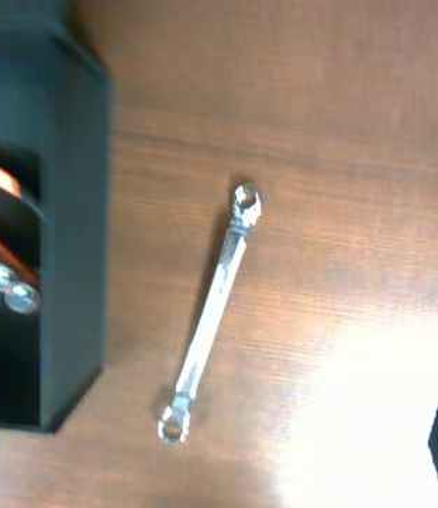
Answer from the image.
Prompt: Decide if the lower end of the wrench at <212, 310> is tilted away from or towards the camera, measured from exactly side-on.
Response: away

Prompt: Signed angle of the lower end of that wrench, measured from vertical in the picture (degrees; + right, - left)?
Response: -18

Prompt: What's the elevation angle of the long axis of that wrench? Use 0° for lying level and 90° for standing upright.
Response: 0°

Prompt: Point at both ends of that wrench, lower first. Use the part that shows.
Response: <168, 443> and <254, 184>

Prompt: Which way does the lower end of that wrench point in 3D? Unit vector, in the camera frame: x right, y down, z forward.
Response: [-0.31, 0.94, 0.16]

